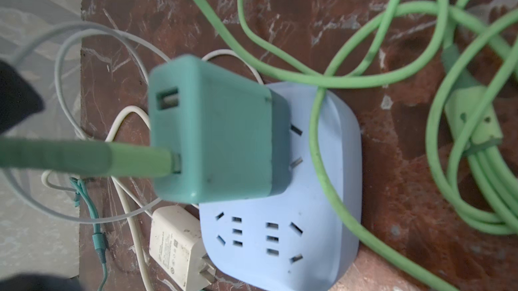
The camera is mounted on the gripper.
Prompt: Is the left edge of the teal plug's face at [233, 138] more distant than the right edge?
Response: No.

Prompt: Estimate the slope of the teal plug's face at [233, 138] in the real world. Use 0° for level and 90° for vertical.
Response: 89 degrees.

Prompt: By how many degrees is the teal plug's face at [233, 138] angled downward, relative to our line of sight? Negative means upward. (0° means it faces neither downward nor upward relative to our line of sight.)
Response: -6

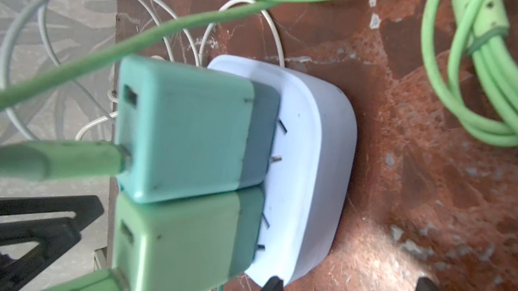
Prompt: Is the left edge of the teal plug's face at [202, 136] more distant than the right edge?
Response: No.

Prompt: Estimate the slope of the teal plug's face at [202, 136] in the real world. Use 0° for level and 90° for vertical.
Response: 89 degrees.

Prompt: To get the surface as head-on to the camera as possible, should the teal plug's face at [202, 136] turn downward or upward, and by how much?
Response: Turn it 19 degrees up.

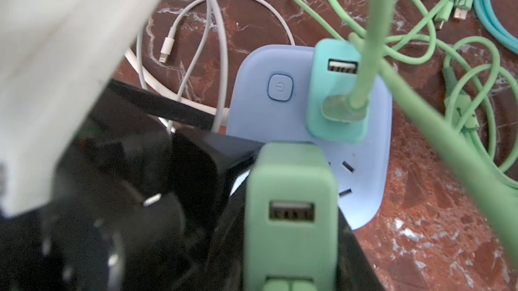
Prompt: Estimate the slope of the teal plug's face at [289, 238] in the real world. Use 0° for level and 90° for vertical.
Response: 7 degrees.

